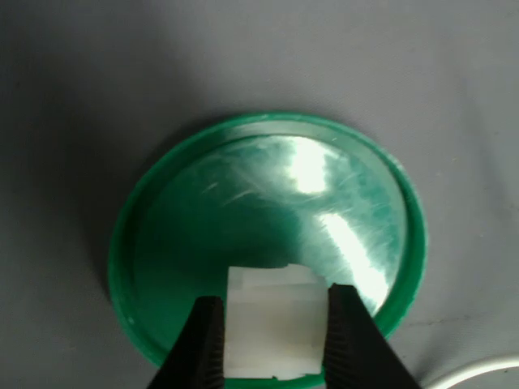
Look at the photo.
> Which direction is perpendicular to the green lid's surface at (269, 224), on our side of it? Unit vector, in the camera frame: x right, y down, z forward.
x=0.09, y=0.38, z=-0.92
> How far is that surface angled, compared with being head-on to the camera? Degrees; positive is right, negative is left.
7
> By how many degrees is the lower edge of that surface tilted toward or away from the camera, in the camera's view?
Away from the camera by 26°.
